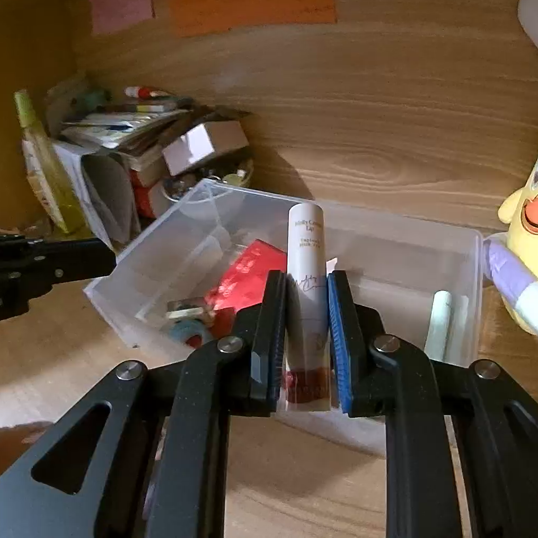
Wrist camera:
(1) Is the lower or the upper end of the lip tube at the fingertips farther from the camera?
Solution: the upper end
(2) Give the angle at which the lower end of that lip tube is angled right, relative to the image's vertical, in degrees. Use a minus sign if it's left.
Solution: 0
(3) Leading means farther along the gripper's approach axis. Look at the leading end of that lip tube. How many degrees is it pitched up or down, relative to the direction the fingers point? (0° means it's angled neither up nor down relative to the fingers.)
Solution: 38 degrees up
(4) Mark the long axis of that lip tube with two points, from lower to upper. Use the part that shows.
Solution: (307,410) and (308,203)
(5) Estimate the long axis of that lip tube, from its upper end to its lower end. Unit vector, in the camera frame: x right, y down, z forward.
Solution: [-0.07, 0.90, -0.42]
